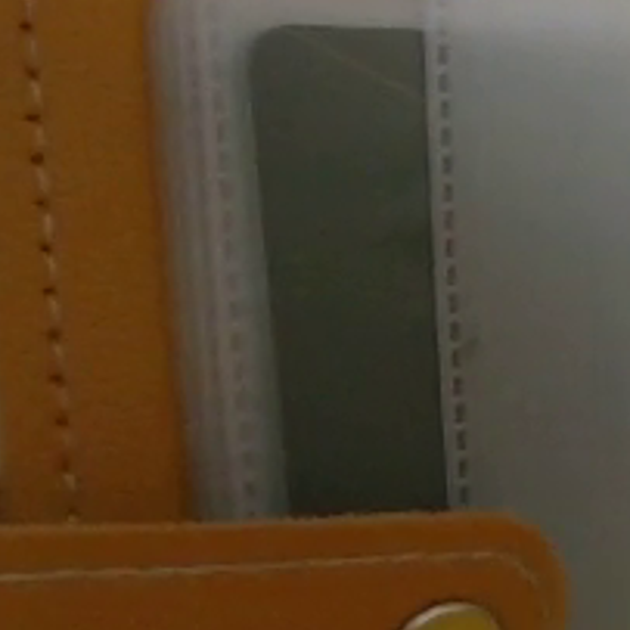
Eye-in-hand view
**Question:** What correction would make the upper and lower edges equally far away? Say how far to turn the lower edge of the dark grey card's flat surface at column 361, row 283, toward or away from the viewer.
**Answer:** Turn it away from the viewer by 3 degrees

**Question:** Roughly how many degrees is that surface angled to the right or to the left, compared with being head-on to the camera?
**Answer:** To the right by 11 degrees

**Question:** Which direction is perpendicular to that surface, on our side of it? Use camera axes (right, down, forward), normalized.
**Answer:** (0.15, -0.03, -0.99)

